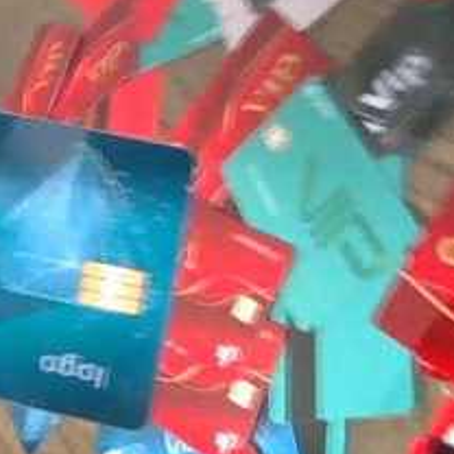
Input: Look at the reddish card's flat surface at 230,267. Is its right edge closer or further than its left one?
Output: Closer.
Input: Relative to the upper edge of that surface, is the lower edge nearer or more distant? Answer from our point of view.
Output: Nearer.
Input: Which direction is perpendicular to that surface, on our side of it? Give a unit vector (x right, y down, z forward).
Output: [-0.69, -0.30, -0.66]
